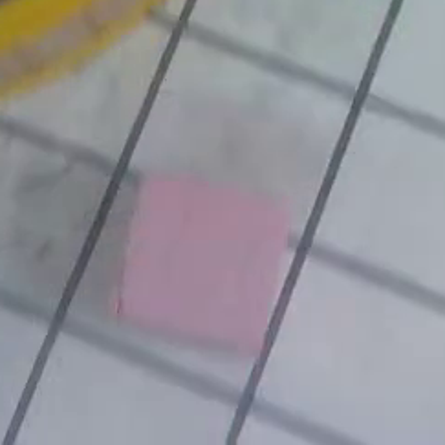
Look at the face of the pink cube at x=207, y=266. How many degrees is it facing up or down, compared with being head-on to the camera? 5° up
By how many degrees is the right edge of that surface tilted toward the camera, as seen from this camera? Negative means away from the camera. 1
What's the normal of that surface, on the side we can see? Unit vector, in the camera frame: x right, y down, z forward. (-0.02, -0.11, -0.99)
